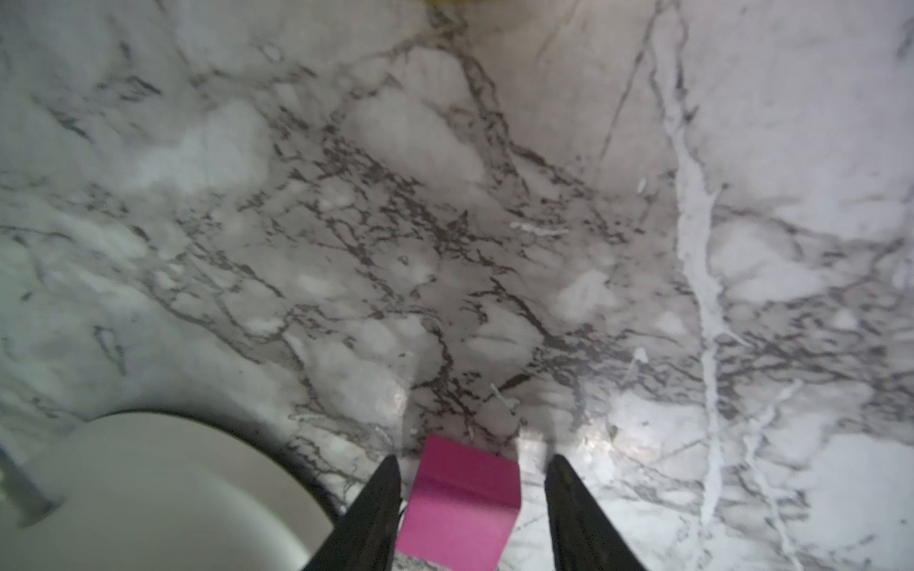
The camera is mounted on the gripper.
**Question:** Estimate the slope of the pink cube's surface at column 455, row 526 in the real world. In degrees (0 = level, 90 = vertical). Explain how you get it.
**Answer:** Normal (right, down, forward): [-0.12, 0.22, -0.97]
Up: [-0.13, 0.27, -0.95]
Result: 3 degrees

